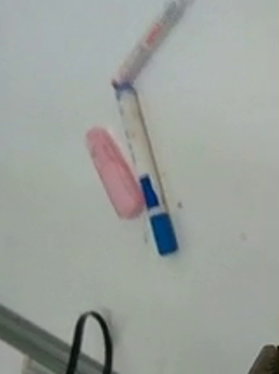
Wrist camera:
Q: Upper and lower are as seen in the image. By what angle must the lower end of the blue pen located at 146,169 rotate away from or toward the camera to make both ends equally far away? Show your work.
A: Ends: lower 170,253; upper 121,81
Axis, upper to lower (right, down, forward): x=0.24, y=0.91, z=-0.34
Result: turn it away from the camera by 21°
